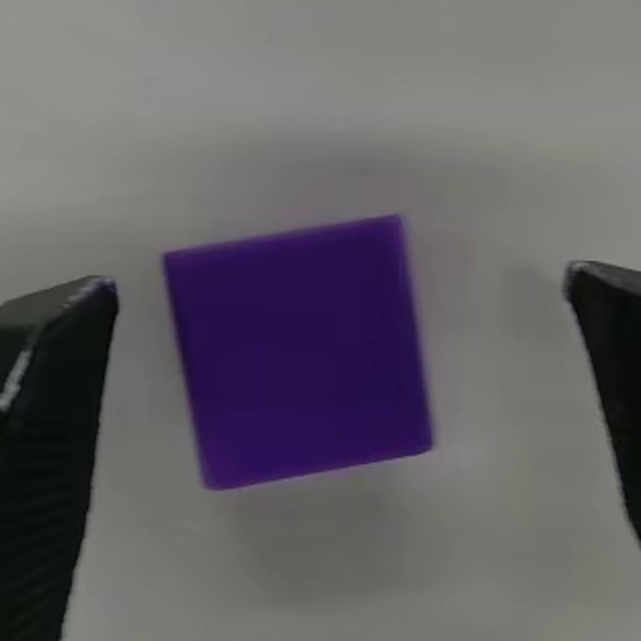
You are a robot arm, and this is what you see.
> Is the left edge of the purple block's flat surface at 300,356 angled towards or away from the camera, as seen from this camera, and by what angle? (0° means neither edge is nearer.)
Towards the camera by 5 deg
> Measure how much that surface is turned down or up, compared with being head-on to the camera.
Down by 6 deg
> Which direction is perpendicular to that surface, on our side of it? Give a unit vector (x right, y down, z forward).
(0.12, 0.06, -0.99)
